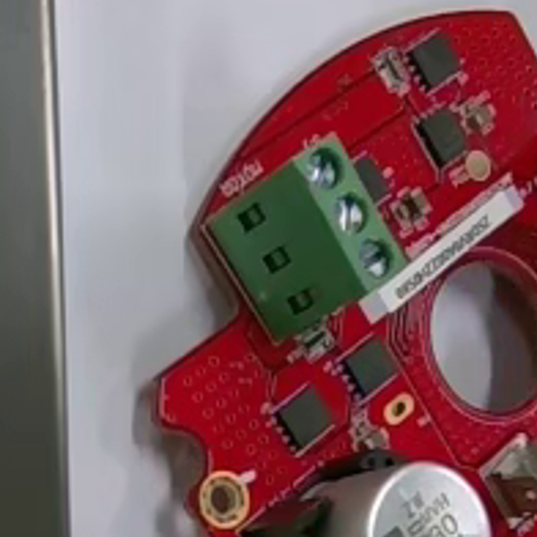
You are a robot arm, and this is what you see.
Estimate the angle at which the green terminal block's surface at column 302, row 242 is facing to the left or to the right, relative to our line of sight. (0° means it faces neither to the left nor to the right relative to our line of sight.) Left by 8 deg
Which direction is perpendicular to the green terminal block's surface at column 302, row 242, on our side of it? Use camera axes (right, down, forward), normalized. [-0.16, 0.16, -0.97]
